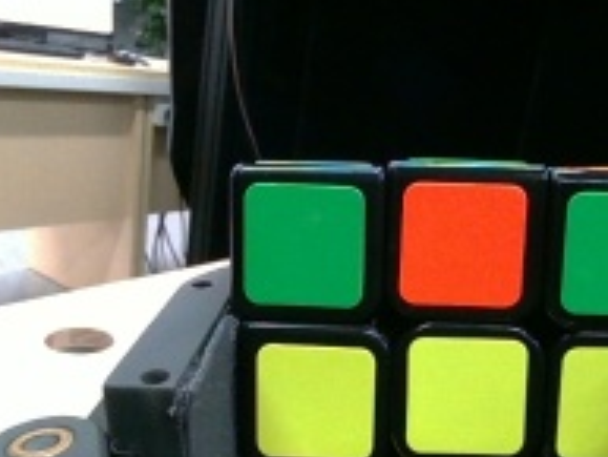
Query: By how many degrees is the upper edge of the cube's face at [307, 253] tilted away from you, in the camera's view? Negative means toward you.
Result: -6
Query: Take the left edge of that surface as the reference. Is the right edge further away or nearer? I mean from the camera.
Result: Nearer.
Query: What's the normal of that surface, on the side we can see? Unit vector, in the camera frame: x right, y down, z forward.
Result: x=-0.17, y=0.07, z=-0.98
